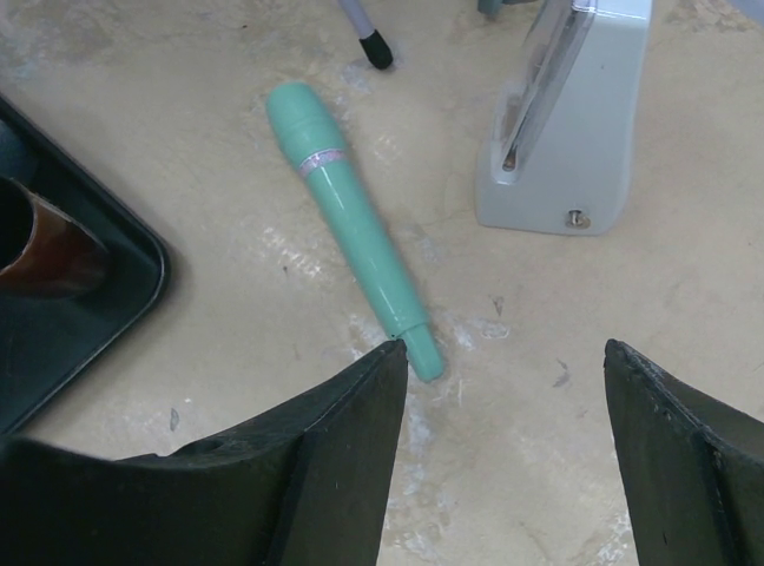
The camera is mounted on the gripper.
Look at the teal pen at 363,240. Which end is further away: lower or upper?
Upper
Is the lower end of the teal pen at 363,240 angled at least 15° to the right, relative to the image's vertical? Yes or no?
Yes
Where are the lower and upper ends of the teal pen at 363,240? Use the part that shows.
436,377 and 281,84
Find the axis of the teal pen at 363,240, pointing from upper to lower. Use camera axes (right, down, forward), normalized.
[0.45, 0.87, -0.21]
